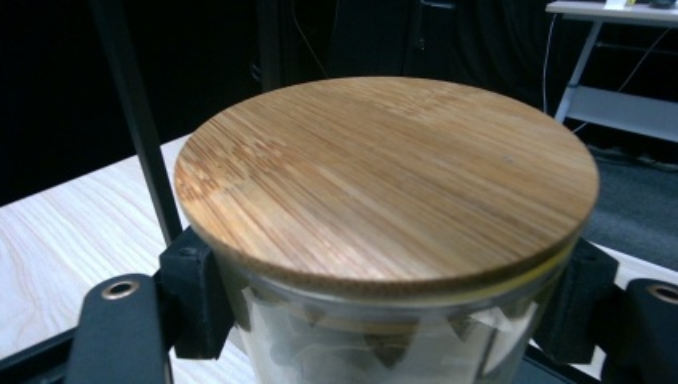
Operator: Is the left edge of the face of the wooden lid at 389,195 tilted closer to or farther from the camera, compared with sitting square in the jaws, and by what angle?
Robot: 3 deg farther
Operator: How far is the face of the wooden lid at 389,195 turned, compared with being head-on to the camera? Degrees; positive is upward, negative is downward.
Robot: 53
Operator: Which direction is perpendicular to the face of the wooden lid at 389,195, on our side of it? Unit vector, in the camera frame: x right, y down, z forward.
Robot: x=-0.04, y=-0.80, z=-0.60
